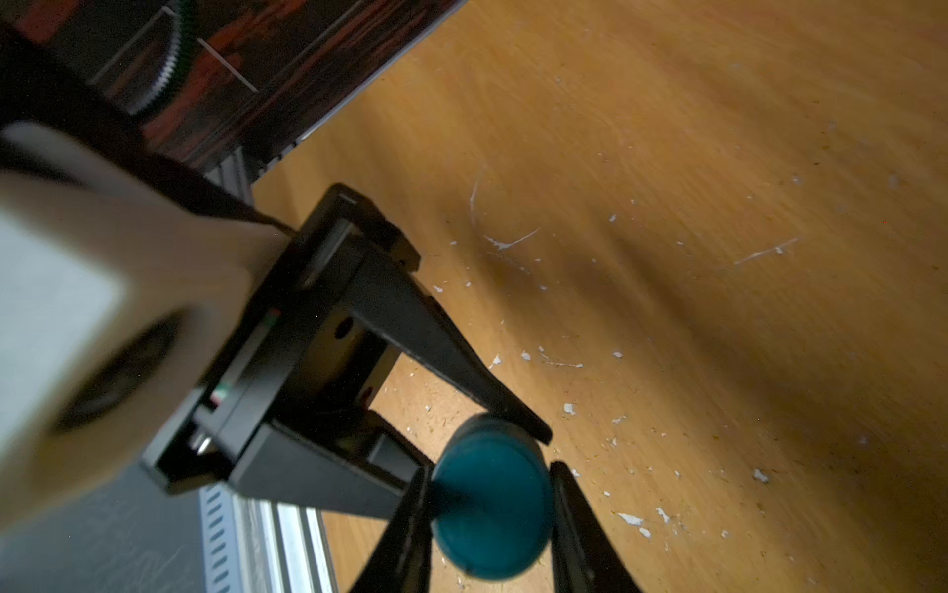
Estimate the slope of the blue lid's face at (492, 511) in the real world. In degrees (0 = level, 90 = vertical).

18°.

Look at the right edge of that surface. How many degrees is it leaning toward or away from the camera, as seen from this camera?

3° toward.

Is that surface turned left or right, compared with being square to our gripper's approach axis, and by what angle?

5° left.

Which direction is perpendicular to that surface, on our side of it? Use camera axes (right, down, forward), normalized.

[-0.09, -0.18, -0.98]

